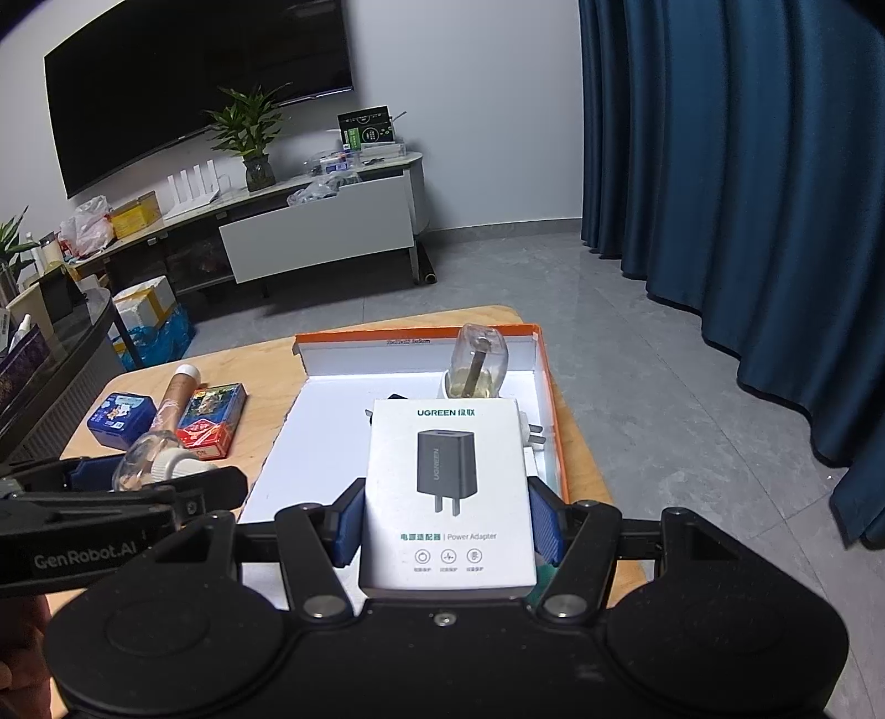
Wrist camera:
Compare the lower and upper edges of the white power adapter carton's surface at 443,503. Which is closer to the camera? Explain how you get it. Normal (right, down, forward): (-0.01, -0.69, -0.73)
Result: the lower edge
